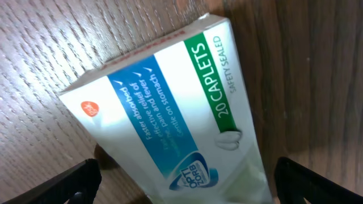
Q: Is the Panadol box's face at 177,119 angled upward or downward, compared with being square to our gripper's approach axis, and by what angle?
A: upward by 4 degrees
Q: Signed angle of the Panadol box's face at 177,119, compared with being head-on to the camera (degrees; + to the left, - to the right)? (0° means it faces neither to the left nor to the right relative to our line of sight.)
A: -1
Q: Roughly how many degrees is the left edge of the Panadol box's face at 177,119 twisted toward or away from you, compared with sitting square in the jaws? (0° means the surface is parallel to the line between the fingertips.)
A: toward me by 3 degrees
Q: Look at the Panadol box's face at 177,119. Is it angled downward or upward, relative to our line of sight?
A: downward
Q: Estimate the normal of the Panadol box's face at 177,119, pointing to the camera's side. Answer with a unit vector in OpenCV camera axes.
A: [0.03, 0.37, -0.93]
